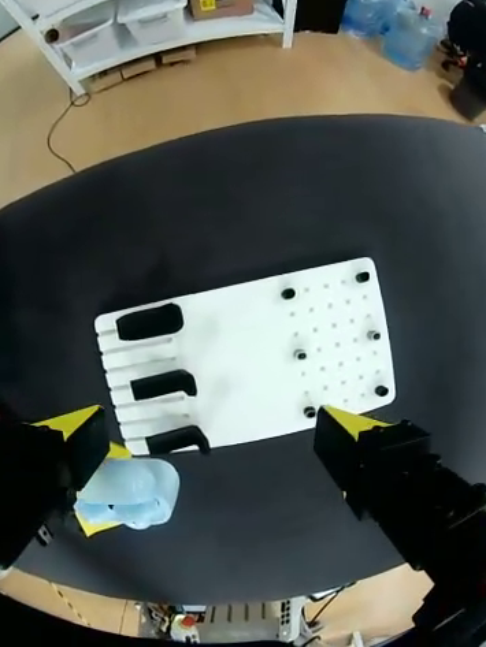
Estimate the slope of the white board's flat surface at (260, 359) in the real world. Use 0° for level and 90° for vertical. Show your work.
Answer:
Normal (right, down, forward): (0.01, 0.03, -1.00)
Up: (0.00, 0.03, -1.00)
Result: 0 degrees.
